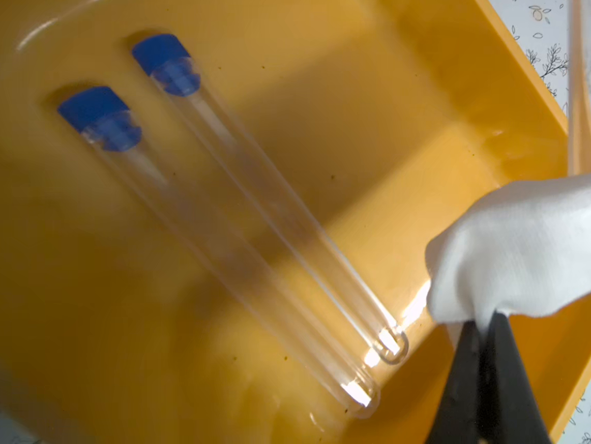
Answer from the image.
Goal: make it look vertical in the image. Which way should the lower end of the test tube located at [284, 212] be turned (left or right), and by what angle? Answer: Turn it left by 39 degrees
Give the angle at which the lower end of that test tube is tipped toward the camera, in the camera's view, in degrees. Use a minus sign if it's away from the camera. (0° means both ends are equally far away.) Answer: -3
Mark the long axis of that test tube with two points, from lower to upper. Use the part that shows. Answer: [403, 359] and [145, 38]
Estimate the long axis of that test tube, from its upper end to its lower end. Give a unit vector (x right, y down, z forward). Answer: [0.62, 0.78, 0.07]
